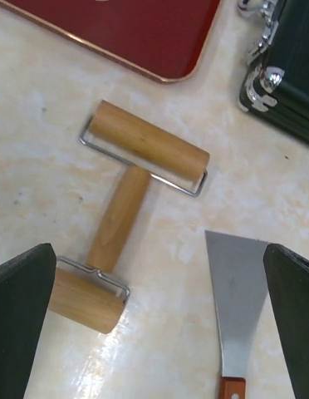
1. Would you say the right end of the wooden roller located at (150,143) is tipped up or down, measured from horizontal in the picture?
down
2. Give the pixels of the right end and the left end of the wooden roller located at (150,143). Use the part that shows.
(204,169) and (93,115)
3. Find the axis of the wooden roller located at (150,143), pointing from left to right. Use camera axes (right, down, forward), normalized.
x=0.90, y=0.41, z=0.16
